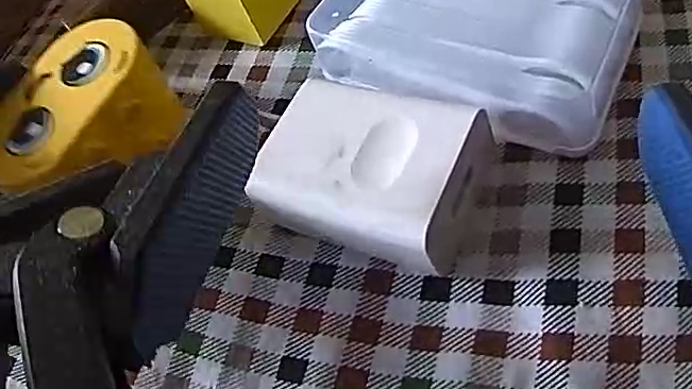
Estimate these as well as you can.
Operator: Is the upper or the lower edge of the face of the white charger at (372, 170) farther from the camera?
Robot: The upper edge.
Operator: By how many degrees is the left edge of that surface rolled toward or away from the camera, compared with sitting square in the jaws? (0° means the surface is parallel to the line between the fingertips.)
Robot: 13° away from the camera.
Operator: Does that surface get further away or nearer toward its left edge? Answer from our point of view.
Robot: Further away.
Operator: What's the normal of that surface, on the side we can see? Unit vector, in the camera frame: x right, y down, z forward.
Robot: (-0.33, -0.49, -0.81)
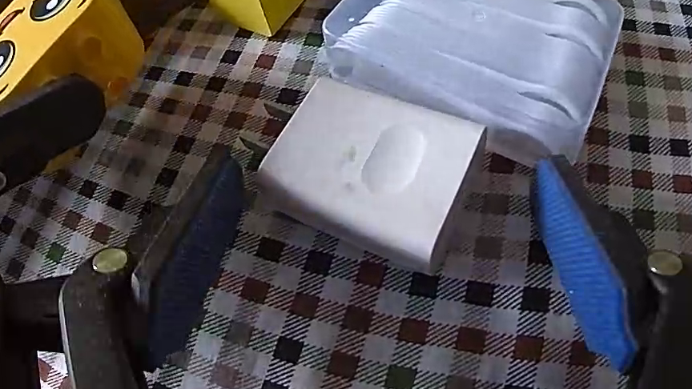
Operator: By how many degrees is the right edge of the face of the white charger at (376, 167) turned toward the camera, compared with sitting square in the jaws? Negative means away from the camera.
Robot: 8
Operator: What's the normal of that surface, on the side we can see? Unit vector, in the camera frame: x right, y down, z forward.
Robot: (-0.19, -0.40, -0.89)
